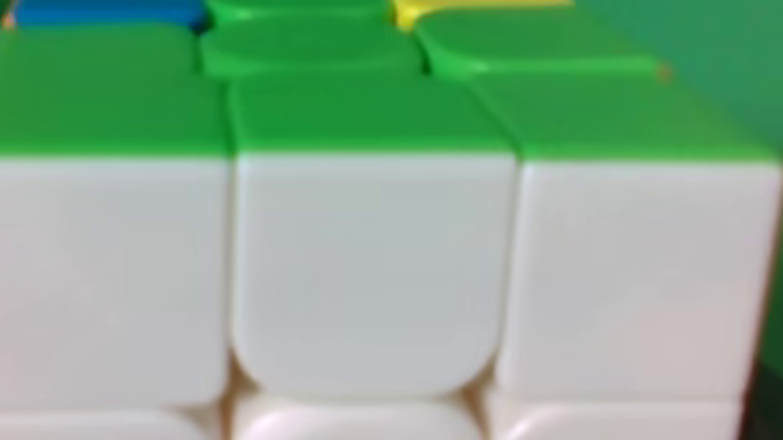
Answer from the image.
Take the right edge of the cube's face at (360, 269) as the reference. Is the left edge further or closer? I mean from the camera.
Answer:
closer
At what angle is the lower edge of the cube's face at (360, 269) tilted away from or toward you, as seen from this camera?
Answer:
away from me by 30 degrees
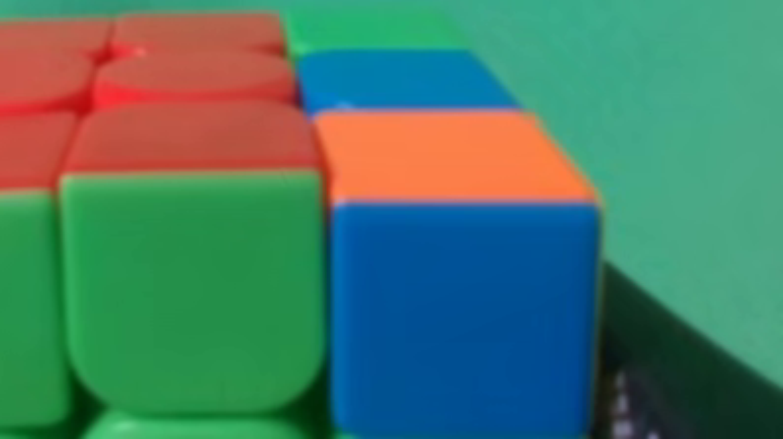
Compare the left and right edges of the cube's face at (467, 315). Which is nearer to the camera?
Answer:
the left edge
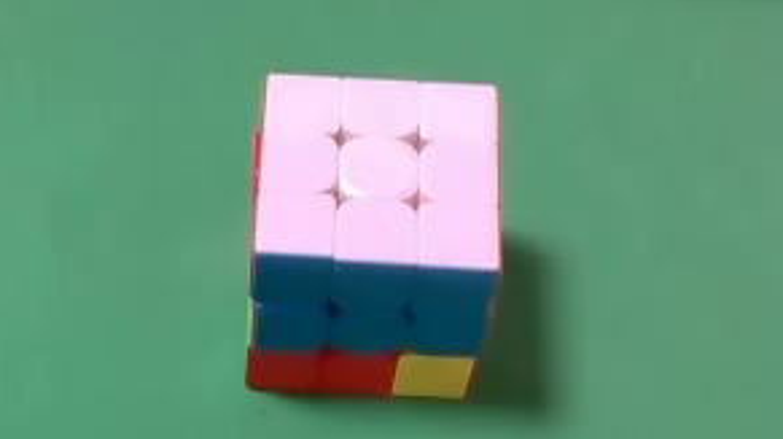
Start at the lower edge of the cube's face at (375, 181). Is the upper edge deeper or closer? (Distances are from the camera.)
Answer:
deeper
